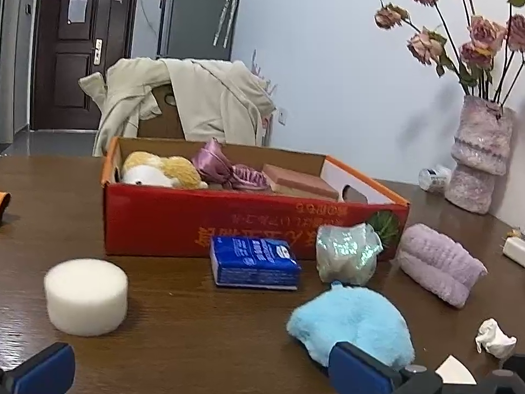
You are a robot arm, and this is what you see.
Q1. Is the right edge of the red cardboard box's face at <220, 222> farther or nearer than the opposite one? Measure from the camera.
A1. Farther

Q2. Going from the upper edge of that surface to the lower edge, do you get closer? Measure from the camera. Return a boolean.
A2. False

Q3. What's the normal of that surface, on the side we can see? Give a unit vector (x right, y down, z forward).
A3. [0.28, 0.38, -0.88]

